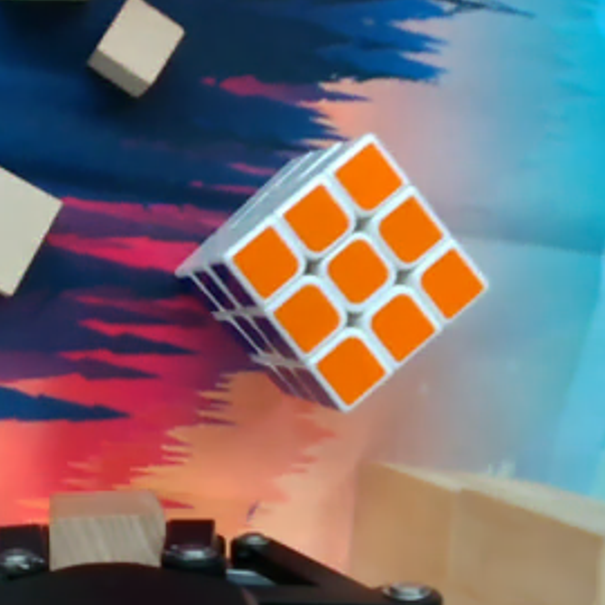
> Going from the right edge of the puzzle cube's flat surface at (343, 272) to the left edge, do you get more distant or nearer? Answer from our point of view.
nearer
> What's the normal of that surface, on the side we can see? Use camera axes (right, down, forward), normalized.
[0.35, -0.01, -0.94]
